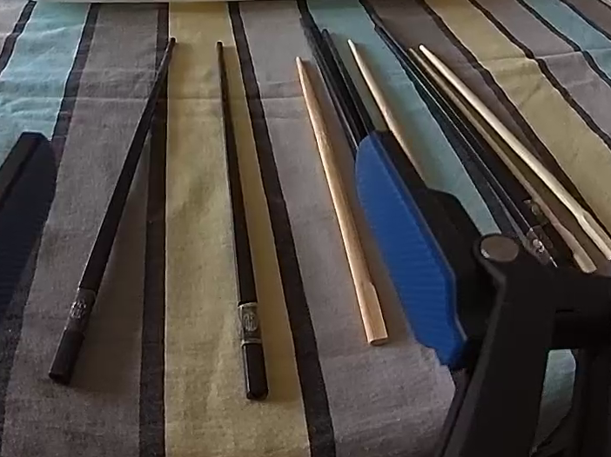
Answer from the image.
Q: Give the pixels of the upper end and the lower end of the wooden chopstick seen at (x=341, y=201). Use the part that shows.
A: (x=298, y=57) and (x=378, y=344)
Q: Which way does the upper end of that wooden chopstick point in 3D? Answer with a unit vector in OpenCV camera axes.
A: (-0.16, -0.76, 0.63)
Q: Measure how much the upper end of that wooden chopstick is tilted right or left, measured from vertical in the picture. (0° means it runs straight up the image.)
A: left by 16°
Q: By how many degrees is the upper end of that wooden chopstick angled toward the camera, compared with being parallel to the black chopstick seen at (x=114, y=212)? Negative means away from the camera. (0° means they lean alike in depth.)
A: 3
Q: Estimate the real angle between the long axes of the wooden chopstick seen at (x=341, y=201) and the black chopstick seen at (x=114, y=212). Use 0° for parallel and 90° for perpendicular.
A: 7°
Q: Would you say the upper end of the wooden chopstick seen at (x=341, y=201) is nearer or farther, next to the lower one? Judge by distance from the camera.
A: farther
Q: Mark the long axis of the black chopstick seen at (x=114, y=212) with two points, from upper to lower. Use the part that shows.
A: (x=173, y=39) and (x=57, y=382)
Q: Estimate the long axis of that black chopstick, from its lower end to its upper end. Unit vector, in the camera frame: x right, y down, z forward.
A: (-0.04, -0.75, 0.66)
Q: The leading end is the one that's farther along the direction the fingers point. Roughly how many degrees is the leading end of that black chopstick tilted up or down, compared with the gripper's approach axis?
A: up by 9°
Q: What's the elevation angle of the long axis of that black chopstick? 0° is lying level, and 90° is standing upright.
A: 1°
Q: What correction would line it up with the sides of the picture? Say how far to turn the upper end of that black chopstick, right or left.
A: turn it left by 19°
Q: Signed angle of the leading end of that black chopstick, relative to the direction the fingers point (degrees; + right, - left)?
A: 7
